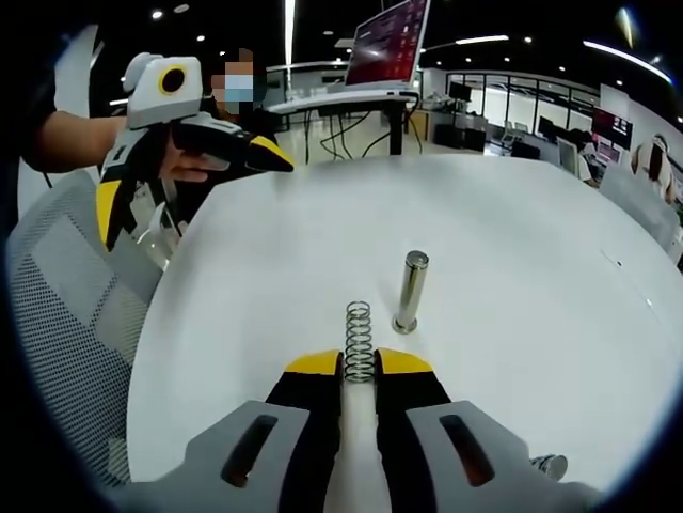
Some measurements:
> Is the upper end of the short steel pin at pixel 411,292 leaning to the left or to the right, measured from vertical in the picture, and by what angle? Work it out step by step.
Ends: upper 419,251; lower 401,333
Result: right by 12°
